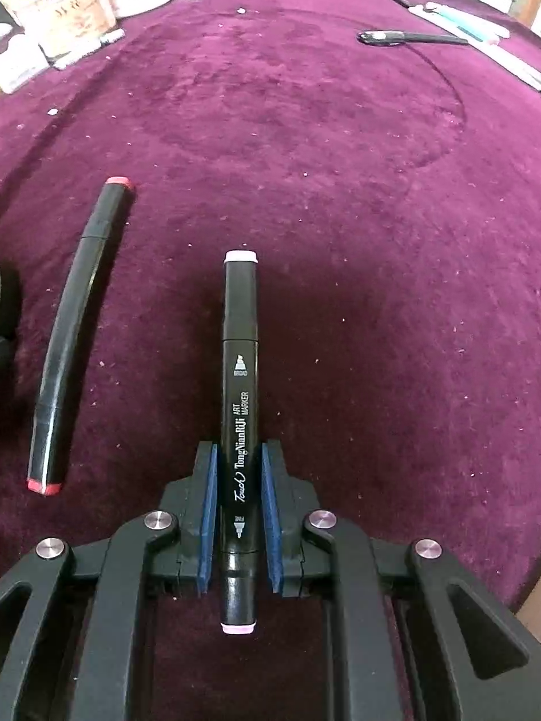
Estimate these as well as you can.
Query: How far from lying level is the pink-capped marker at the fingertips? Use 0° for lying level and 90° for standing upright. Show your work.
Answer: Ends: upper x=241, y=250; lower x=236, y=635
Axis, lower to upper (right, down, forward): x=-0.01, y=-0.98, z=0.21
Up: x=0.01, y=-0.20, z=-0.98
Result: 1°.
